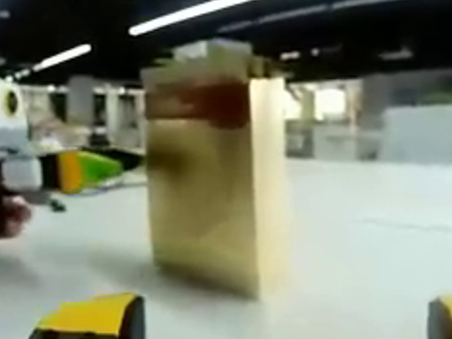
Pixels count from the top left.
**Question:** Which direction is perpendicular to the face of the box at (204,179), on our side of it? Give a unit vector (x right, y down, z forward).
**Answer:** x=-0.68, y=0.14, z=-0.71

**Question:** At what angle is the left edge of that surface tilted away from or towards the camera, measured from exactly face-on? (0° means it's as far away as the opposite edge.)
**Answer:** Away by 47°

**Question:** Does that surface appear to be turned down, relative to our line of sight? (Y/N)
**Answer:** Y

